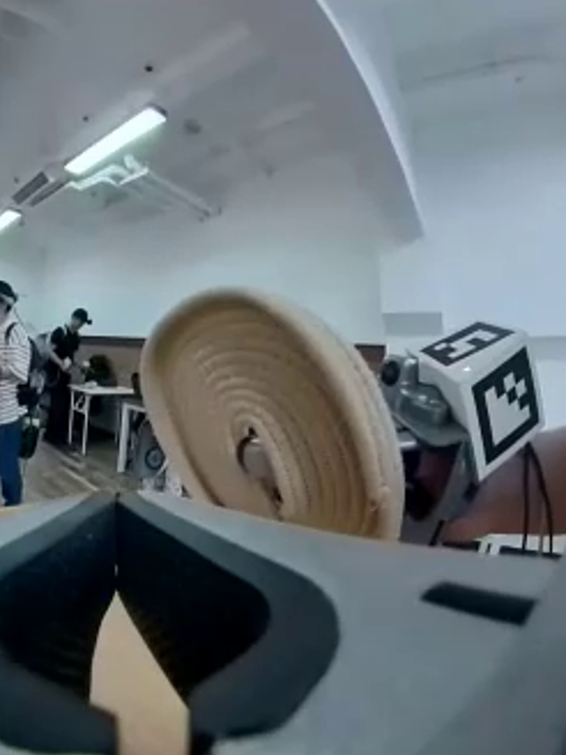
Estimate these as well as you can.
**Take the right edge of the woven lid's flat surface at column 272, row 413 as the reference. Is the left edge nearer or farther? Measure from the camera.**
farther

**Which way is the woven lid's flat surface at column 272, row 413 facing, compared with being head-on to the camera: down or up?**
down

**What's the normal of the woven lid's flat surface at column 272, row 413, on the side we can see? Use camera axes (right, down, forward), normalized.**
x=-0.48, y=0.40, z=-0.78

